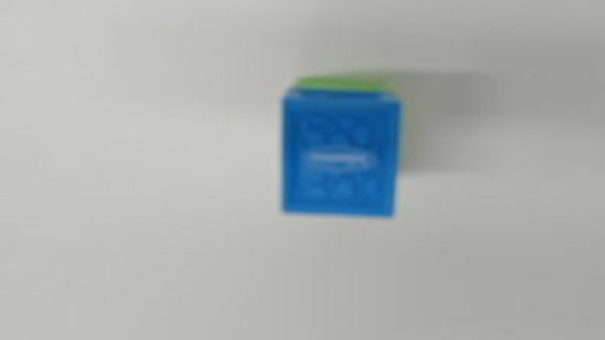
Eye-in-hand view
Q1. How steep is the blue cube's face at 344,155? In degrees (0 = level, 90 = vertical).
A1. 2°

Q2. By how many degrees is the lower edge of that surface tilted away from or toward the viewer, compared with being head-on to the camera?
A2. away from the viewer by 8°

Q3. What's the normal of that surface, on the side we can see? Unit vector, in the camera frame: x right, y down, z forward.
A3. x=-0.03, y=0.16, z=-0.99

